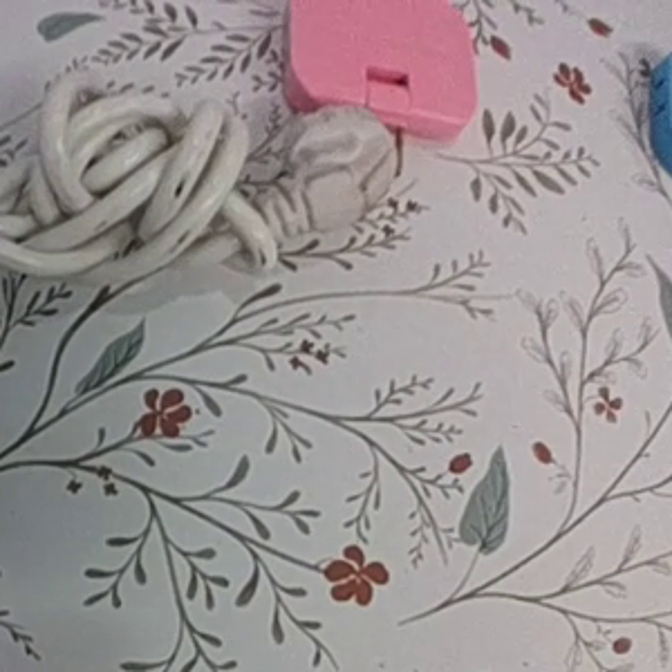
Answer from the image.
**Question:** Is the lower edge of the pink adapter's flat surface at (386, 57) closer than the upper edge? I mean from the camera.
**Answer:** Yes.

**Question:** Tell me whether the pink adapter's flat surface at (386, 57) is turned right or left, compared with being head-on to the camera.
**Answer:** Right.

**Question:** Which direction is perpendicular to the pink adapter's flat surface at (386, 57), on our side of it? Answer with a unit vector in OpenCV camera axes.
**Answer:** x=0.25, y=-0.23, z=-0.94

